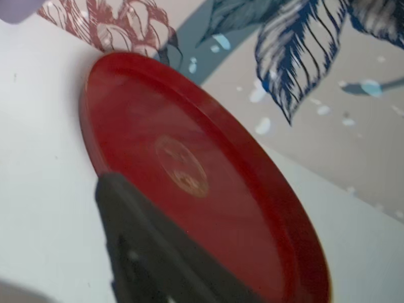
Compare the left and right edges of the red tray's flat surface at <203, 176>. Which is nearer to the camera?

left

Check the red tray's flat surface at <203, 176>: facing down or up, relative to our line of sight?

up

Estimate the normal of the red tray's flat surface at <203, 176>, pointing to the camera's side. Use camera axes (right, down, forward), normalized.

(0.70, -0.51, -0.49)

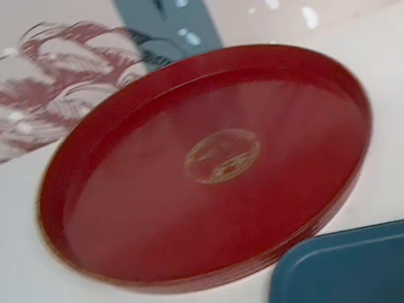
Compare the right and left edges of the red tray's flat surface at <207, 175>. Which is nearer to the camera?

right

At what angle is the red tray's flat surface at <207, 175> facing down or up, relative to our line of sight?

47° up

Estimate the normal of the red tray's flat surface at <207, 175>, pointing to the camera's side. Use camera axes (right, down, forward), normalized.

(-0.34, -0.72, -0.61)

